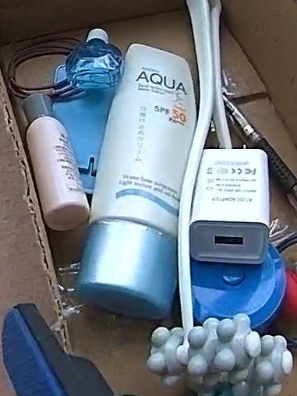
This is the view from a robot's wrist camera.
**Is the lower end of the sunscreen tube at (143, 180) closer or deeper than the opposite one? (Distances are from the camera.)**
Closer.

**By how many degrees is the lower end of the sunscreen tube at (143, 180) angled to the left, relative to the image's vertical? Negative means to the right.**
9

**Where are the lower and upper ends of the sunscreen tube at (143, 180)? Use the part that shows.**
(116, 313) and (156, 45)

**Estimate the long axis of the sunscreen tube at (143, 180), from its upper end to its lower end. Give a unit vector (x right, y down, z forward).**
(-0.14, 0.83, -0.54)

